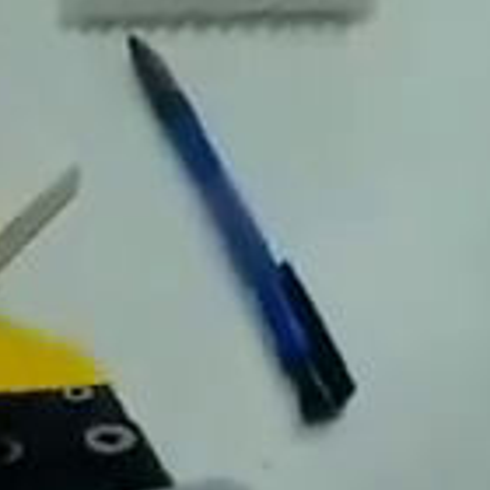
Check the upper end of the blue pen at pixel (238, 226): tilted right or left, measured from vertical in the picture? left
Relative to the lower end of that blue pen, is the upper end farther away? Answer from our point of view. yes
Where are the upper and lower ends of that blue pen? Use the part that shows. (128, 38) and (336, 415)
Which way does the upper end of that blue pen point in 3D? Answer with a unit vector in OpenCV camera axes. x=-0.41, y=-0.71, z=0.57
